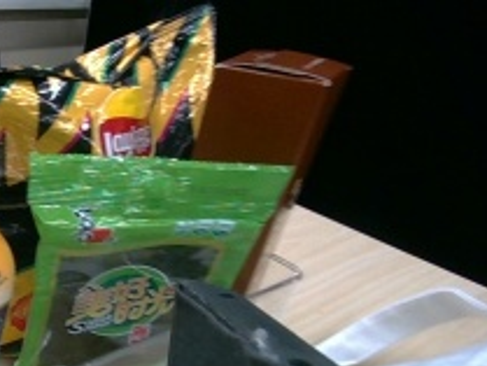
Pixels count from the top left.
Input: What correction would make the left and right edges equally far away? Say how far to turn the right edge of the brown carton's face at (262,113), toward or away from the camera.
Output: turn it away from the camera by 12 deg
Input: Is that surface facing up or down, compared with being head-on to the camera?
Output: down
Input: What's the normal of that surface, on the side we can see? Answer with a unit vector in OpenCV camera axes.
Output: x=-0.24, y=0.31, z=-0.92
